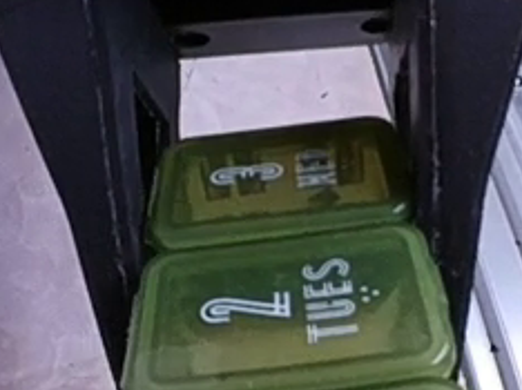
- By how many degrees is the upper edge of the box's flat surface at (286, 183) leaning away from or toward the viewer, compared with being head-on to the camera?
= 45 degrees away from the viewer
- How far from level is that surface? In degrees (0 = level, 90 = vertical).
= 17 degrees
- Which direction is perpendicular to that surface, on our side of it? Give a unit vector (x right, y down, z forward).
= x=-0.13, y=-0.69, z=-0.71
